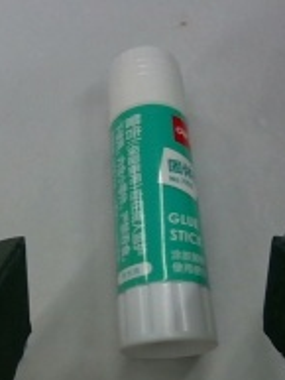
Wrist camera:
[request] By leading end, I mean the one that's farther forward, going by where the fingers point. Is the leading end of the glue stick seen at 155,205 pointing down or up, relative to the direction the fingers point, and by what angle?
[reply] 46° up
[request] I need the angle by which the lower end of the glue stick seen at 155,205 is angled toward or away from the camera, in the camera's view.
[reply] 34° toward the camera
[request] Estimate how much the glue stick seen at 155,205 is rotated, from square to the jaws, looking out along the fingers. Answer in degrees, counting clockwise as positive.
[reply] -4
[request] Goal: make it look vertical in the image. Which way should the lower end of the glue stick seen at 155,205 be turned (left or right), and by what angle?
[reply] turn it 6° left
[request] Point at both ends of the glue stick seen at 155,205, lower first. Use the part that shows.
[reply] 170,356 and 139,47
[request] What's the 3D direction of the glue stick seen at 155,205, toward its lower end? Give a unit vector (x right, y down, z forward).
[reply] (0.08, 0.84, -0.53)
